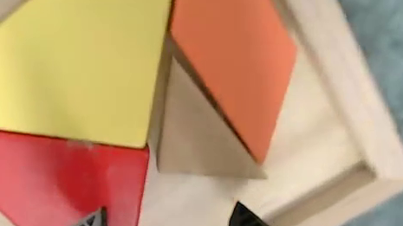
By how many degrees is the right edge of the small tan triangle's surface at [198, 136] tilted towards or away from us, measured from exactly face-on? Away by 5°
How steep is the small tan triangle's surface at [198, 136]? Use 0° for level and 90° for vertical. 0°
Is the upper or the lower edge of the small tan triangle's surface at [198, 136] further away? Lower
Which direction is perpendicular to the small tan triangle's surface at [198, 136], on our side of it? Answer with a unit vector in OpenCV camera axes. [0.08, 0.41, -0.91]
